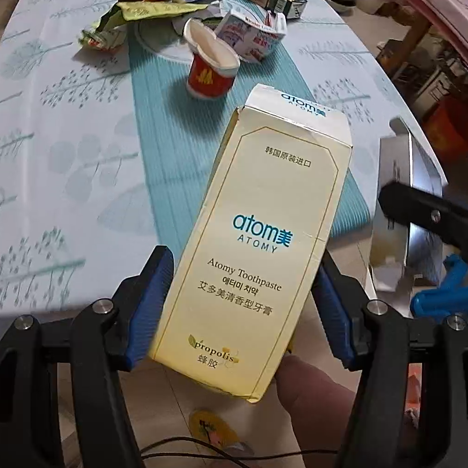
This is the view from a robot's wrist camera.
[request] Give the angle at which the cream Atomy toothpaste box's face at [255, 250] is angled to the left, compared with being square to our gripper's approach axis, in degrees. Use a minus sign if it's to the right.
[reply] 3
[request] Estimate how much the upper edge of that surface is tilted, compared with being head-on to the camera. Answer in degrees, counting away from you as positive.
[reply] 0
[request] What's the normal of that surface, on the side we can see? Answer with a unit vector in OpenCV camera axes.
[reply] [-0.04, -0.05, -1.00]
